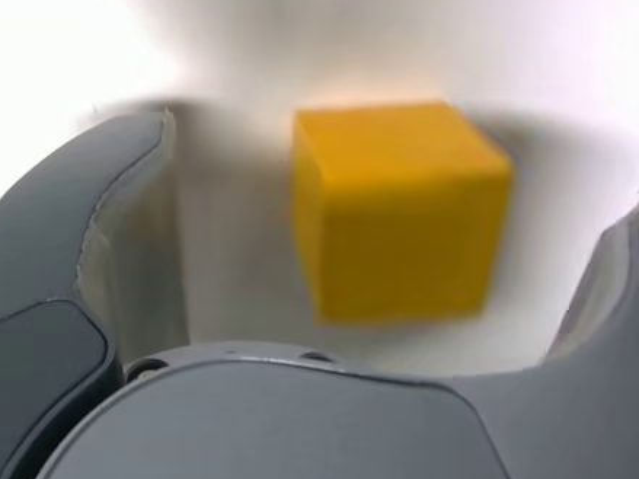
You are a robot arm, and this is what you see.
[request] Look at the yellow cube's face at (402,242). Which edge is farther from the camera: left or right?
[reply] right
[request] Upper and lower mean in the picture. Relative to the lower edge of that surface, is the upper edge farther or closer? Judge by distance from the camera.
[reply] closer
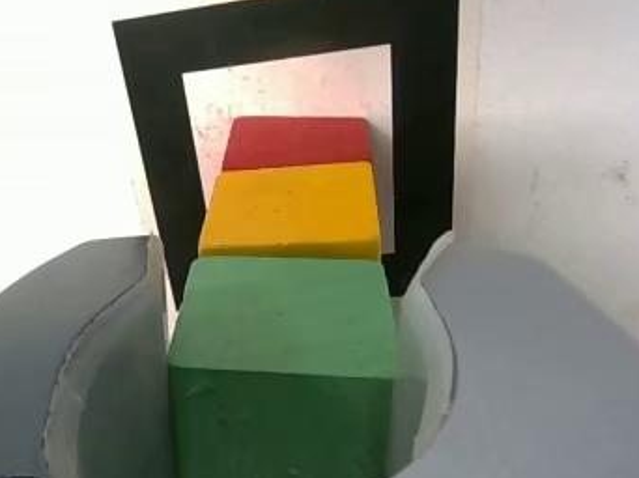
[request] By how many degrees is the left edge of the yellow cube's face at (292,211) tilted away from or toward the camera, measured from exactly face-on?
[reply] 4 degrees away
